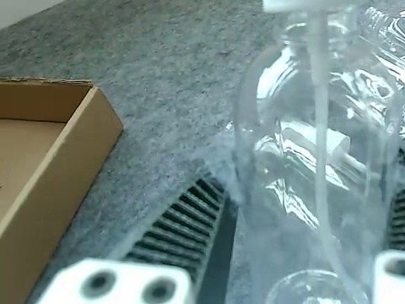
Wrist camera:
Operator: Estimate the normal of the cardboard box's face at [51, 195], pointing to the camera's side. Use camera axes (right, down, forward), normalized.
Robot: x=0.92, y=0.12, z=-0.37
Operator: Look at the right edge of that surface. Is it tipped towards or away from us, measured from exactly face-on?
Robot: Away.
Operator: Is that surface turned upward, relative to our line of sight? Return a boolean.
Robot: False
